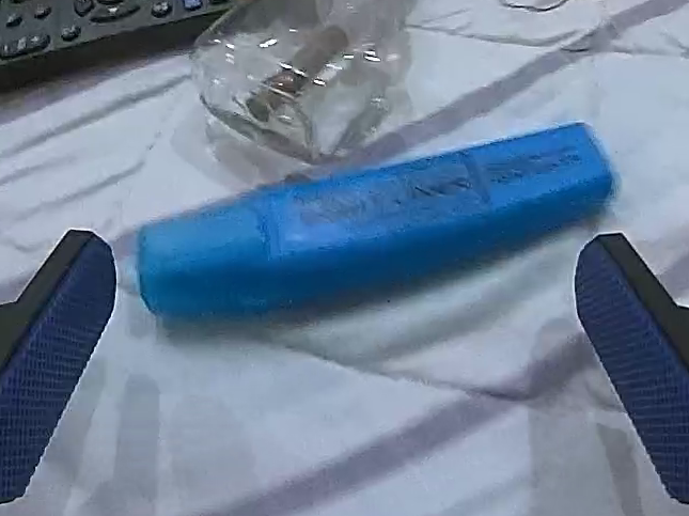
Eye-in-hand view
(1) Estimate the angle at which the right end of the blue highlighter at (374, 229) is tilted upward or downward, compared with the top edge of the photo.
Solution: Upward by 15°
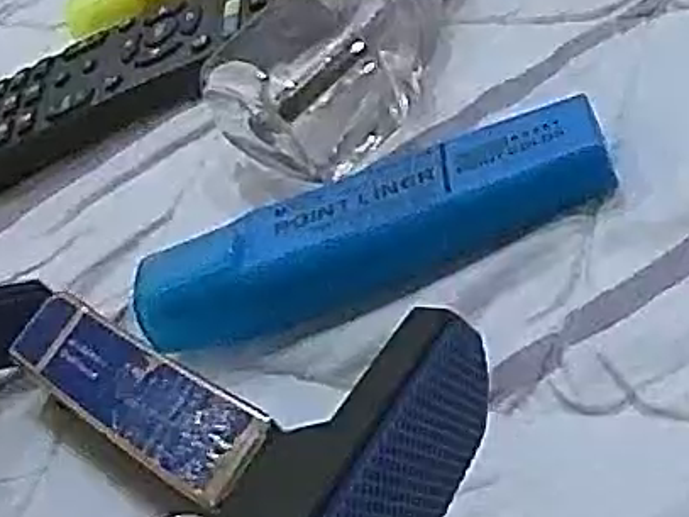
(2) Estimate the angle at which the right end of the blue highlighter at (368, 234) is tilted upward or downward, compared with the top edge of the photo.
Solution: Upward by 22°
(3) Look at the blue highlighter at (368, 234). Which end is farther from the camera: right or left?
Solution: The left end
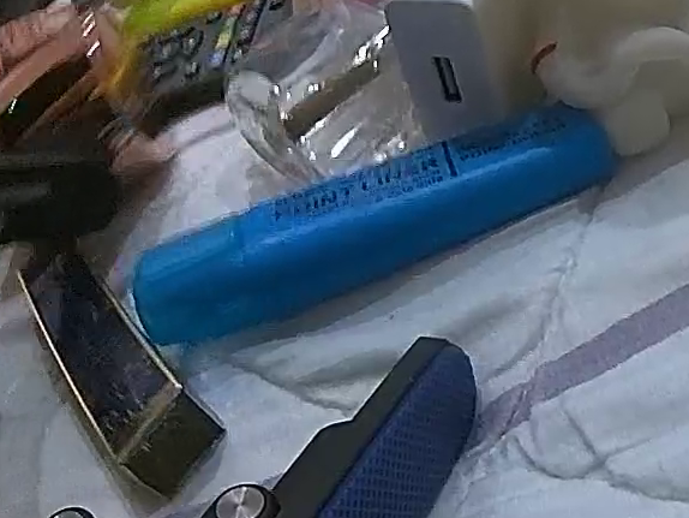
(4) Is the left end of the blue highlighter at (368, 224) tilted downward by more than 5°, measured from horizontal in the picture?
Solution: Yes
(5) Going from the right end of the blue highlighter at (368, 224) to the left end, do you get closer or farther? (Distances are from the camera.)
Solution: Farther
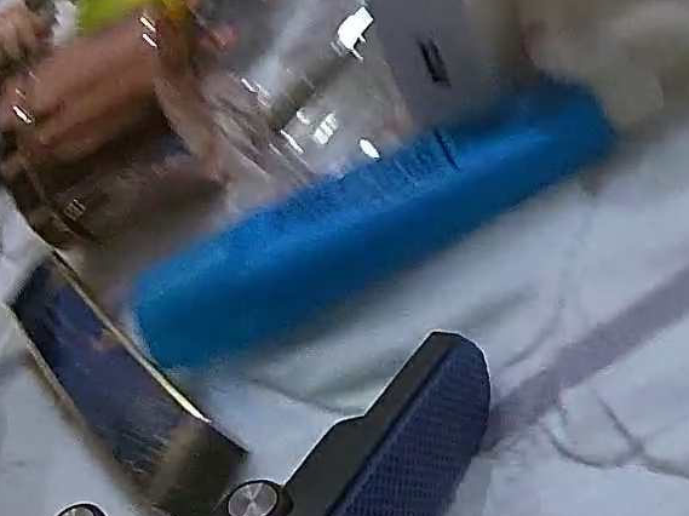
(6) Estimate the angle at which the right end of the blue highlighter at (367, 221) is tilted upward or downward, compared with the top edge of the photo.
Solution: Upward by 29°
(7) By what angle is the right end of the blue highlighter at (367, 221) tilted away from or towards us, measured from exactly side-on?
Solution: Towards us by 6°
